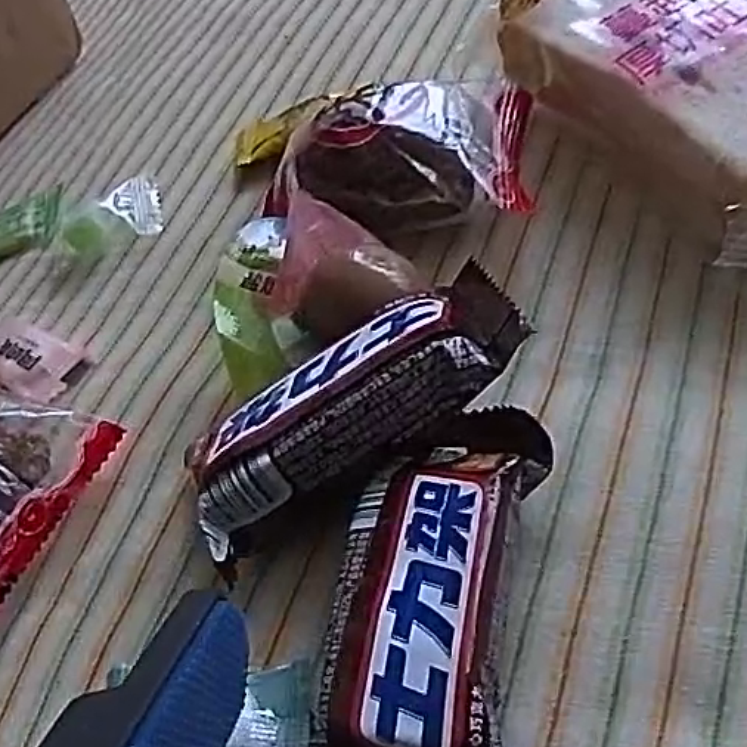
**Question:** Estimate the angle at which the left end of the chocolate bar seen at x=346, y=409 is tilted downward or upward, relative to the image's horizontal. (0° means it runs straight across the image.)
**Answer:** down by 35°

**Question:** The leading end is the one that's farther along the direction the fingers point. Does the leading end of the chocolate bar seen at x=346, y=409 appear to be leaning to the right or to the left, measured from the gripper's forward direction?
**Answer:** right

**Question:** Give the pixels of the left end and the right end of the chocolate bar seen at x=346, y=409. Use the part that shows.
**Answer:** x=186, y=521 and x=507, y=297

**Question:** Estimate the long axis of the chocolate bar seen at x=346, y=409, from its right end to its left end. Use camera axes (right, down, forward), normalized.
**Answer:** x=-0.82, y=0.57, z=-0.02

